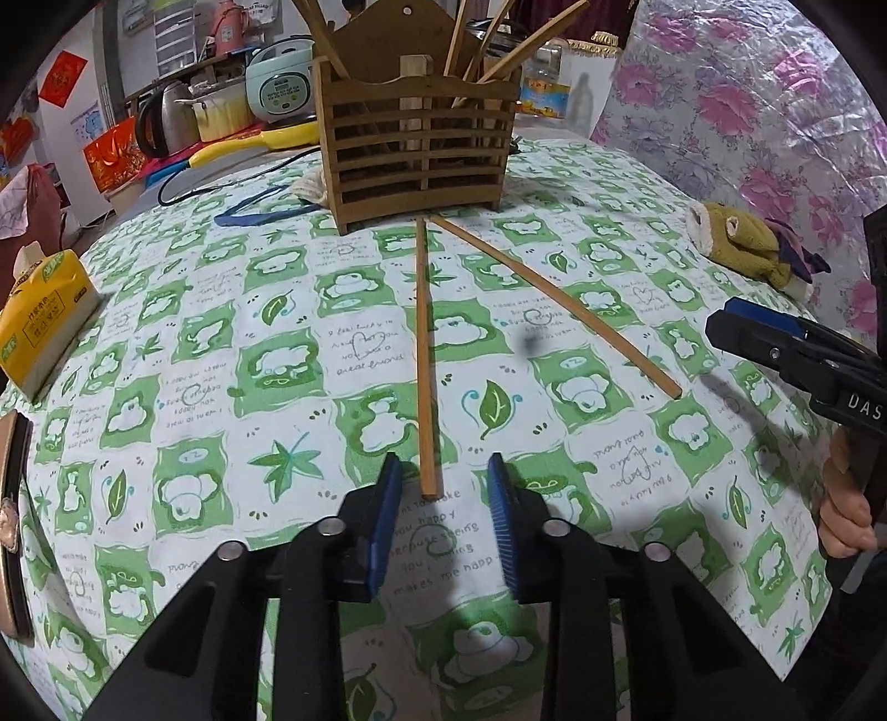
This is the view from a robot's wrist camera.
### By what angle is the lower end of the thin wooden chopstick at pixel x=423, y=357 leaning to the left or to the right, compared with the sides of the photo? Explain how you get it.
Ends: lower x=428, y=499; upper x=420, y=216
Result: 2 deg right

